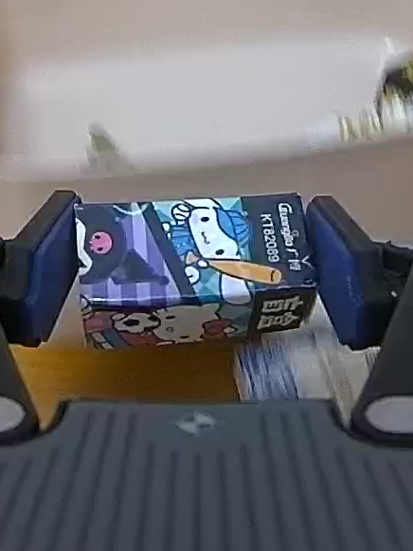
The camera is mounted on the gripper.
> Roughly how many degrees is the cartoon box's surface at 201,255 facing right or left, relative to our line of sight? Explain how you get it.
Normal (right, down, forward): x=0.03, y=-0.39, z=-0.92
Result: 2° right.
